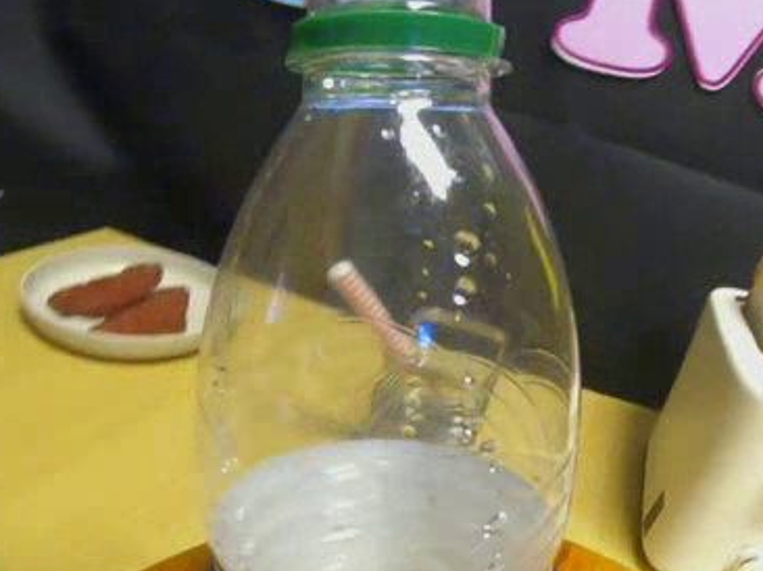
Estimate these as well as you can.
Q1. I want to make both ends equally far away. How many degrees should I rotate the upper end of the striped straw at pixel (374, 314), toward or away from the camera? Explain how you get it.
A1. Ends: upper (333, 263); lower (415, 364)
Axis, lower to upper (right, down, forward): [-0.58, -0.82, 0.03]
Result: 0 deg

